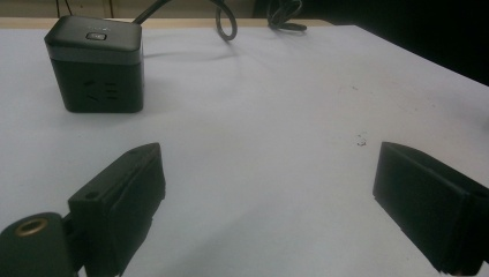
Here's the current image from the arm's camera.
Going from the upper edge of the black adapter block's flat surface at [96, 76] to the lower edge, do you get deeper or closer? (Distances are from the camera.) Deeper.
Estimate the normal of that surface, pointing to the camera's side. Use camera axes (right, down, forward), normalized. [0.23, 0.65, -0.73]
